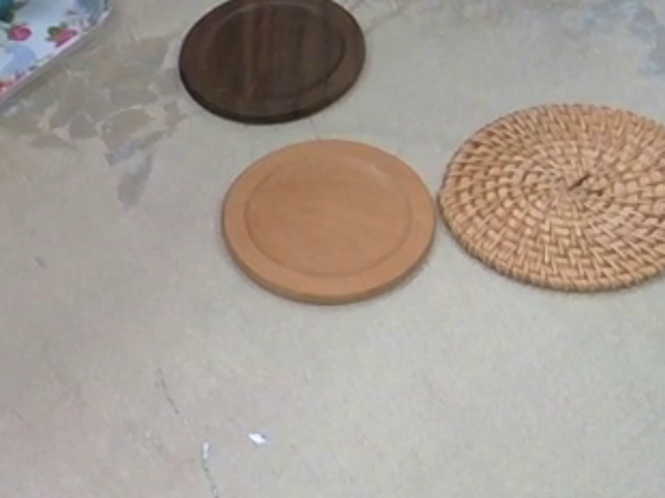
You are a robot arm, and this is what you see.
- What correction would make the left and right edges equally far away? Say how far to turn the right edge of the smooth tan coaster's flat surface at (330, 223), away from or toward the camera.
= turn it toward the camera by 7°
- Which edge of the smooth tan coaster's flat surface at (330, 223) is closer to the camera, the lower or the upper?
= lower
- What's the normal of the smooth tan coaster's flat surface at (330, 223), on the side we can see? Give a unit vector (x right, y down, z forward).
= x=0.11, y=-0.57, z=-0.81
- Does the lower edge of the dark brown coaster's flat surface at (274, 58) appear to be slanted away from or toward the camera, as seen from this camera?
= toward
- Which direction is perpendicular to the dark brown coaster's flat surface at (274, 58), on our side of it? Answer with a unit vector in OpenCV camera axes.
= x=0.11, y=-0.57, z=-0.81
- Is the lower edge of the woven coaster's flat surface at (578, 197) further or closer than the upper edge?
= closer
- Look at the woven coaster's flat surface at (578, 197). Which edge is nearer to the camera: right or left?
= left
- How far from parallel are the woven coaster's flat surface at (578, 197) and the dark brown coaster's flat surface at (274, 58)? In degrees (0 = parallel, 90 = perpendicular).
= 1°
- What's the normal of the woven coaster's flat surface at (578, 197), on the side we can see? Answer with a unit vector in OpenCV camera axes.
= x=0.13, y=-0.57, z=-0.81
